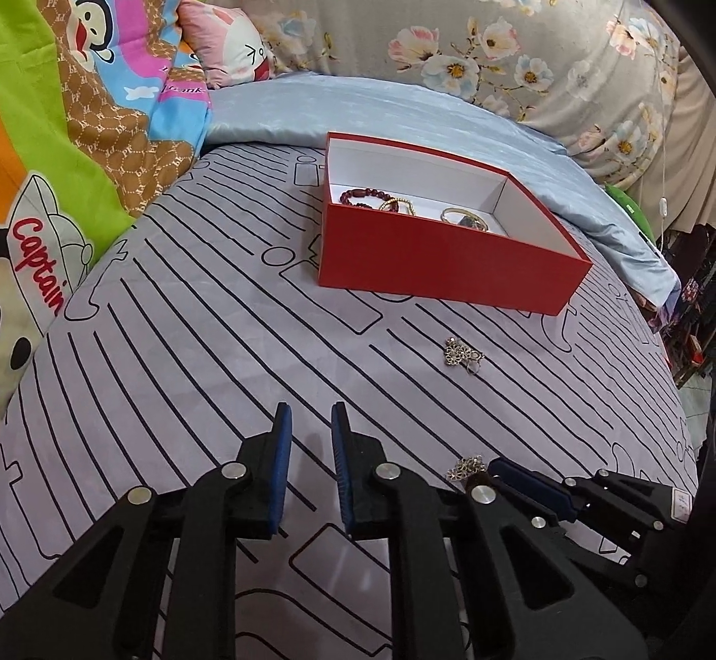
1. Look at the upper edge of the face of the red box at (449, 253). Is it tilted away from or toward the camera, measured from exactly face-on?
toward
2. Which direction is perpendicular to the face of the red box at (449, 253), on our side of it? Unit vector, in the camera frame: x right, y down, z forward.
(0.04, 0.79, -0.61)
